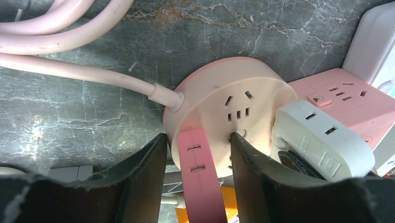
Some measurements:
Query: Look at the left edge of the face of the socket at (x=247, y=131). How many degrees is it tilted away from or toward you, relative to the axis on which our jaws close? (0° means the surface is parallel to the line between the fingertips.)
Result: toward by 18 degrees
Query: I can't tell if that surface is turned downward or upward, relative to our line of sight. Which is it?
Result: down
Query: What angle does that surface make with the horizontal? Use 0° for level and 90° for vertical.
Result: 2 degrees
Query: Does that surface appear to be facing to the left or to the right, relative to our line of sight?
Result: right
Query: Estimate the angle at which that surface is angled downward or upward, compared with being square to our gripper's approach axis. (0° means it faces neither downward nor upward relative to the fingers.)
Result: up by 12 degrees
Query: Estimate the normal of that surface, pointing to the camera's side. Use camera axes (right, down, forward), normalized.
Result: x=0.31, y=0.58, z=-0.75
